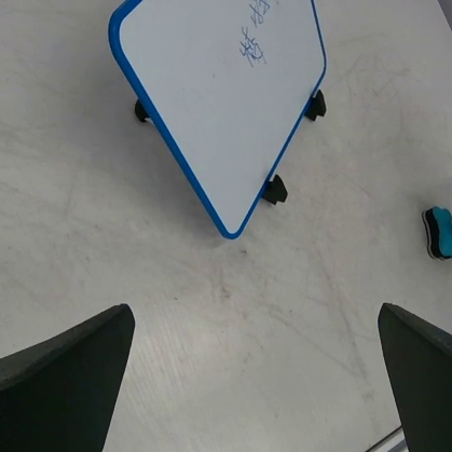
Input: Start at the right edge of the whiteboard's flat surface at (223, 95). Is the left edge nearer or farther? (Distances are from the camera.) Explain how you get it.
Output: Normal (right, down, forward): x=0.82, y=0.08, z=-0.56
Result: nearer
